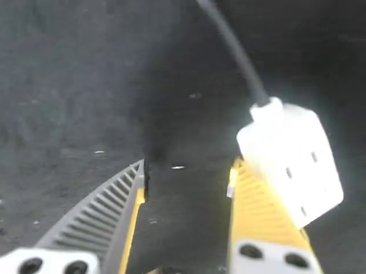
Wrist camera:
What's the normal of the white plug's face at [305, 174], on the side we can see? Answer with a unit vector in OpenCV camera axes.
(0.18, 0.19, -0.97)
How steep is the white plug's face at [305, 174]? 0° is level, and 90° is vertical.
25°
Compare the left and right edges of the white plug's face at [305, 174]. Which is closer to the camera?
left
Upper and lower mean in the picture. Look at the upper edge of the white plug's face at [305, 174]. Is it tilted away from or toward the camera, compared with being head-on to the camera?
toward
